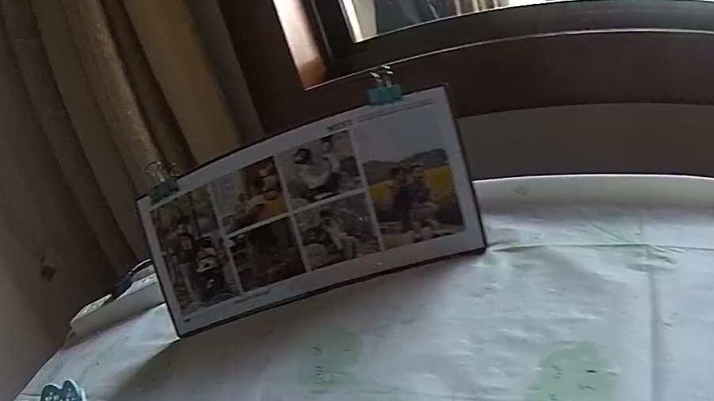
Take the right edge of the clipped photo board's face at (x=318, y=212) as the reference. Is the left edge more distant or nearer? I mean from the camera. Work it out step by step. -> Normal (right, down, forward): (-0.19, 0.00, -0.98)
Result: More distant.
